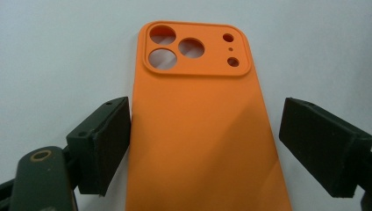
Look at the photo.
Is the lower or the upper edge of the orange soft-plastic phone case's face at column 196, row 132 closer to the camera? lower
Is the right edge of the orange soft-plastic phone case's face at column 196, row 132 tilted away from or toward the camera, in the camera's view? away
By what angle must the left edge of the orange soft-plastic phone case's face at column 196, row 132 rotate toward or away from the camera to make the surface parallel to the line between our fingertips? turn it away from the camera by 6 degrees
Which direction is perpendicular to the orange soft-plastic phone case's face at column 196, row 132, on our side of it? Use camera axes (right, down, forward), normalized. [0.11, -0.39, -0.91]
